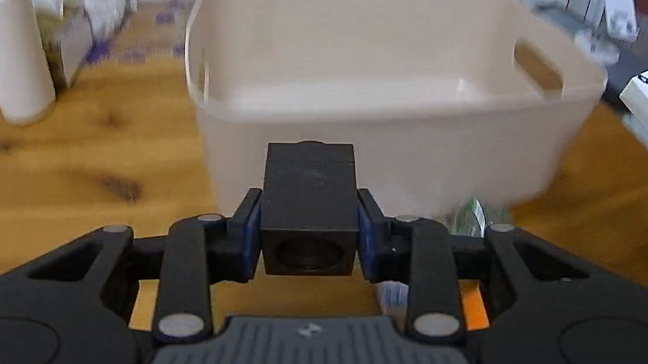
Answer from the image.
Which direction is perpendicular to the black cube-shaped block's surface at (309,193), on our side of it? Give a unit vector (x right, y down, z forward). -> [0.03, -0.70, -0.72]
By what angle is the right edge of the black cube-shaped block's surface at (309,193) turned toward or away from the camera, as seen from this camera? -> away by 1 degree
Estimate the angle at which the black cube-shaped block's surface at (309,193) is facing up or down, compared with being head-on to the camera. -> up by 43 degrees
